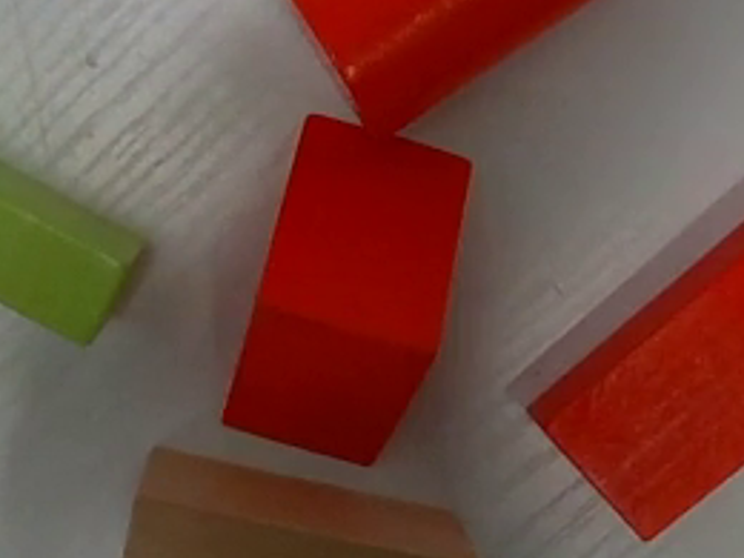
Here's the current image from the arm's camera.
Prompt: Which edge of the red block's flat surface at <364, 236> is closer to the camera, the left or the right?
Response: The left edge.

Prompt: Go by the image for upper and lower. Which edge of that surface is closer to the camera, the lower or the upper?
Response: The lower edge.

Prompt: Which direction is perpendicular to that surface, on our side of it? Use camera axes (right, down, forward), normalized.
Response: [0.27, -0.49, -0.83]

